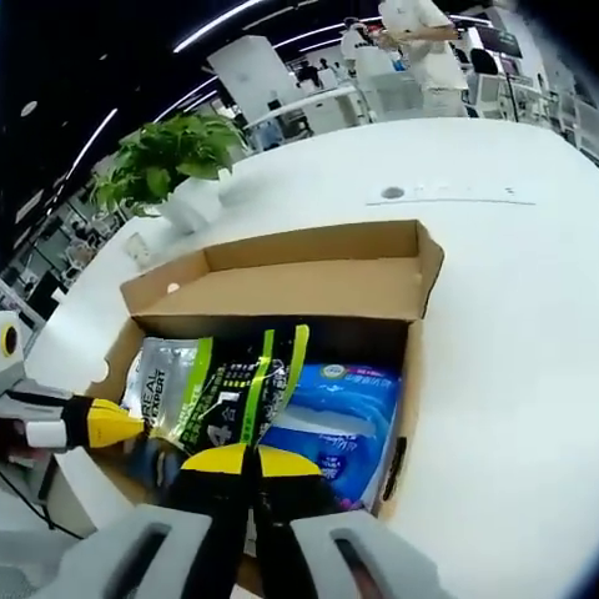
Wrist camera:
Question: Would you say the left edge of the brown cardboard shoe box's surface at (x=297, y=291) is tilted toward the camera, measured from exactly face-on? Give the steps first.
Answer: Normal (right, down, forward): (-0.19, -0.92, -0.35)
Result: No.

